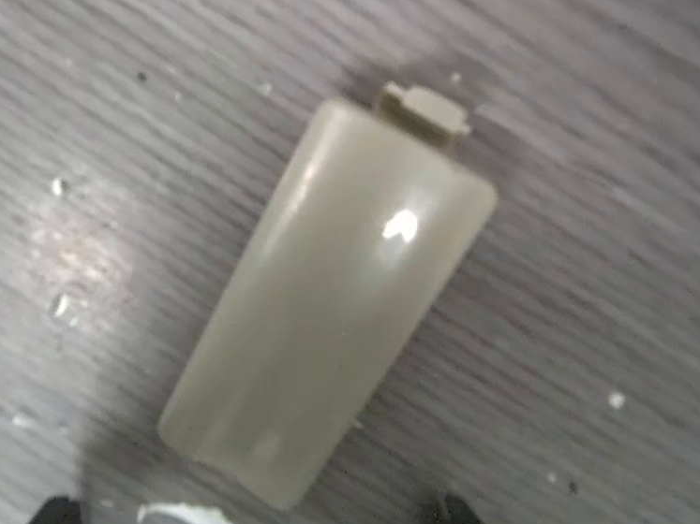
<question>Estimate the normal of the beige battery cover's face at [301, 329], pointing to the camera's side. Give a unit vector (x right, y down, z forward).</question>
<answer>[0.03, 0.42, -0.91]</answer>
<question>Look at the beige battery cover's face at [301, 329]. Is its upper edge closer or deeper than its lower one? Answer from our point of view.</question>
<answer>Closer.</answer>
